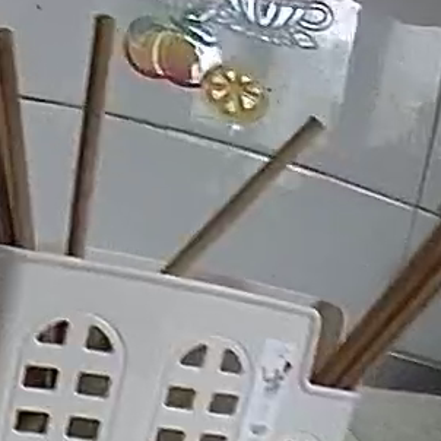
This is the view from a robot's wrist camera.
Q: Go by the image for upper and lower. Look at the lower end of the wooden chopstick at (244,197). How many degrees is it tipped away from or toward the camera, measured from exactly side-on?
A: toward by 3 degrees
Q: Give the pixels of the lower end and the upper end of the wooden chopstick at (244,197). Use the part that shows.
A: (167,275) and (320,121)
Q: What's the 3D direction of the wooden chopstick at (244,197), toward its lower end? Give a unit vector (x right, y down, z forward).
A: (-0.69, 0.73, -0.01)
